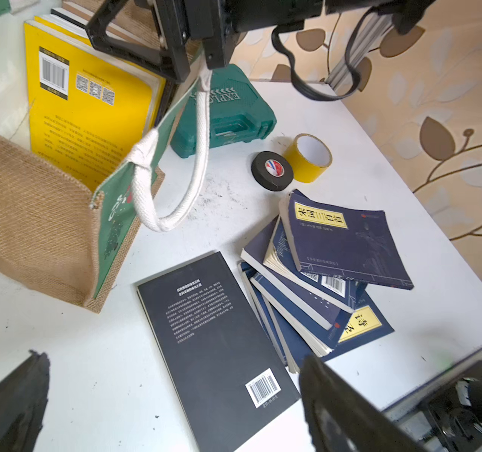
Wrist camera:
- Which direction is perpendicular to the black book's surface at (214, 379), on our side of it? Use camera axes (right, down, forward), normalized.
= (0.37, -0.47, -0.80)
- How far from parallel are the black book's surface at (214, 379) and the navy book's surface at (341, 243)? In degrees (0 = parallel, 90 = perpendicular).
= 6 degrees
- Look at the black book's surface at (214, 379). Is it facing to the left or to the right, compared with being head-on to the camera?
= To the right
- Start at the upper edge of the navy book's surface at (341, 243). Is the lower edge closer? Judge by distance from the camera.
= Yes
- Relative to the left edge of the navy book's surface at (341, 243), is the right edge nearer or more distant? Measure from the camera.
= More distant
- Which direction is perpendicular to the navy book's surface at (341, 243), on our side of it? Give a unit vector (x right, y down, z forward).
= (0.38, -0.55, -0.74)
